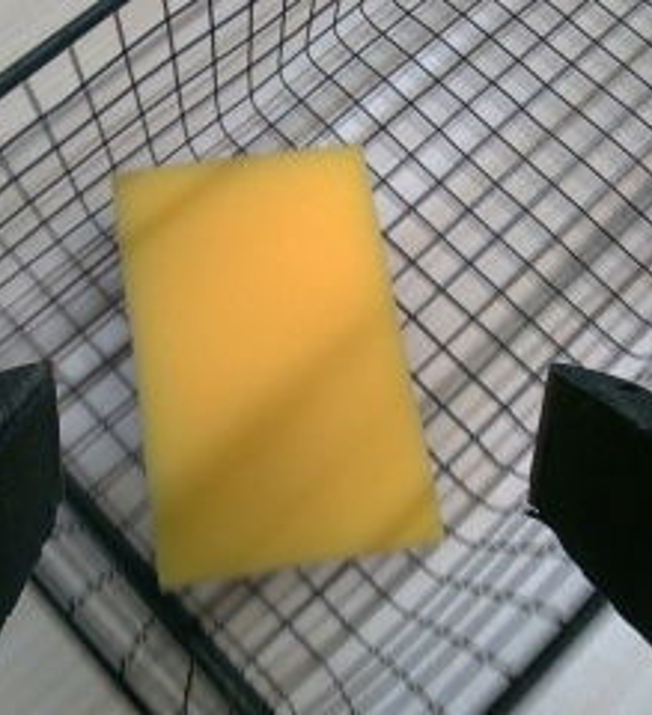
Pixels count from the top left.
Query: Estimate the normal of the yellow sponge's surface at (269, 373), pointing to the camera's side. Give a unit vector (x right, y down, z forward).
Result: x=0.11, y=-0.22, z=-0.97
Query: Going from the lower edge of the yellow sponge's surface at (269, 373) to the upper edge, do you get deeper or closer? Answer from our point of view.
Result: Deeper
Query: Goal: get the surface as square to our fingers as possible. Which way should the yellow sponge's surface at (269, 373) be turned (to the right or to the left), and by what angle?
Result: Turn it 1 degree right
